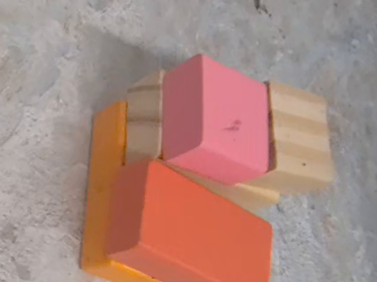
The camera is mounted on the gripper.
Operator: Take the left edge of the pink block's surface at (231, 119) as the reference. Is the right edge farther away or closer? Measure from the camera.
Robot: farther away
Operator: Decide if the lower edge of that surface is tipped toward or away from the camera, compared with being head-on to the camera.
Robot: toward the camera
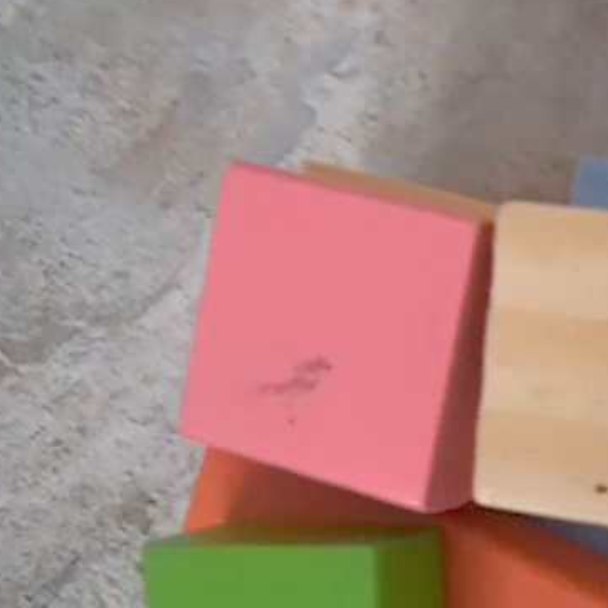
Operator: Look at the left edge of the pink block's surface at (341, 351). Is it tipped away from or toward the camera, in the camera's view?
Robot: away from the camera
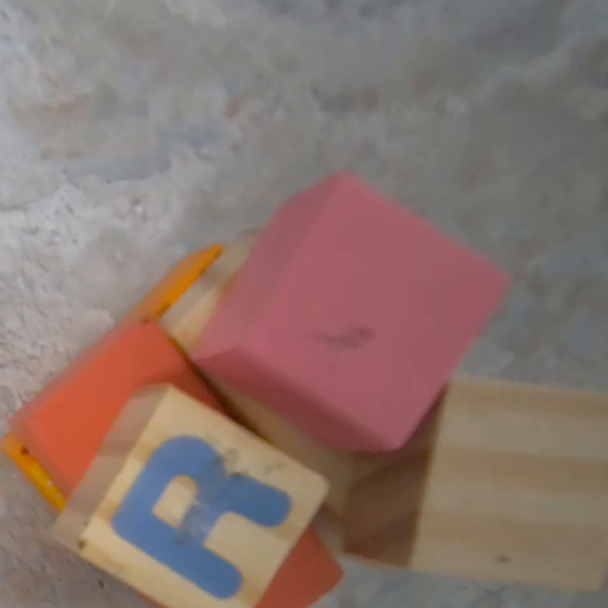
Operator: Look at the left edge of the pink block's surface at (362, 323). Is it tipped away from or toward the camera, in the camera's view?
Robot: toward the camera
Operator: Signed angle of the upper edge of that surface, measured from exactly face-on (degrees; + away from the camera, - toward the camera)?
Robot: 8
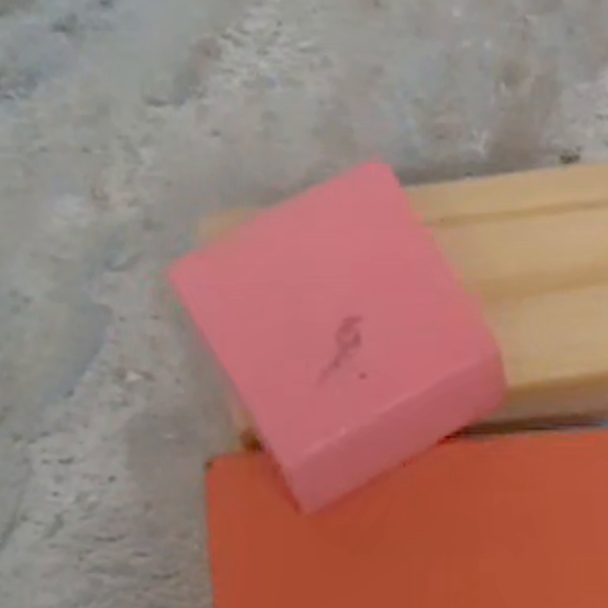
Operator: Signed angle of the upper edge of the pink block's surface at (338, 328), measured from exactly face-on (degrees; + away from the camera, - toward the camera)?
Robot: 27
